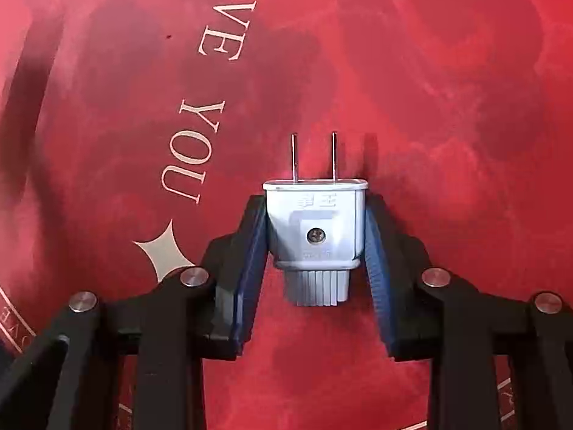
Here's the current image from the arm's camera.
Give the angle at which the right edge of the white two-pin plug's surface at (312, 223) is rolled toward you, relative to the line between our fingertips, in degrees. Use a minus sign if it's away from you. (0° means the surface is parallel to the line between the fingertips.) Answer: 3
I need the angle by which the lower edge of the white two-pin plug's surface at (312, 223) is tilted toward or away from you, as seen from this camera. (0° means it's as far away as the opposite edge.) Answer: away by 9°
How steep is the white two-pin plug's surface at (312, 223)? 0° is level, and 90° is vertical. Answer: 2°
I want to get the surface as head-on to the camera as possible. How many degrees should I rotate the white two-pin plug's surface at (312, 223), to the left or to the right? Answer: turn it right by 4°
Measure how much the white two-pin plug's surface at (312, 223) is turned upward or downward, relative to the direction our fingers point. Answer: up by 23°
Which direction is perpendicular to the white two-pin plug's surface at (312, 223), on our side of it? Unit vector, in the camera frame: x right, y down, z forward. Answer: [-0.13, 0.13, -0.98]
